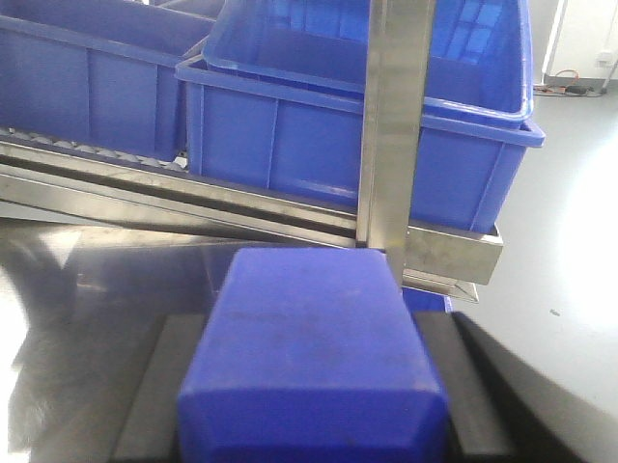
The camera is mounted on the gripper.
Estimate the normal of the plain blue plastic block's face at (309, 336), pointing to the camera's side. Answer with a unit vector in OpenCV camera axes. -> (-0.01, -0.91, -0.41)
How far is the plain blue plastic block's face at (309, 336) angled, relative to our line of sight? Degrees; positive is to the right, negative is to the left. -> -1
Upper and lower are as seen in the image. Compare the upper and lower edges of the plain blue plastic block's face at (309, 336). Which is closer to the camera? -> The lower edge
